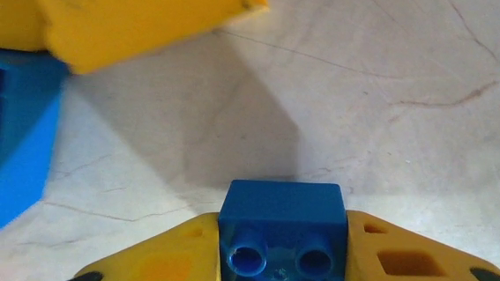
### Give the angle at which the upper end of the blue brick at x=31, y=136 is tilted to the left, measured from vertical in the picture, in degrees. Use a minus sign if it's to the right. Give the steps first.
Ends: upper x=38, y=52; lower x=23, y=225
Result: -5

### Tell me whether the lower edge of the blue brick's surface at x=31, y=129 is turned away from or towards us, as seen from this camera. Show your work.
Normal (right, down, forward): x=0.95, y=0.32, z=-0.03
Result: Away

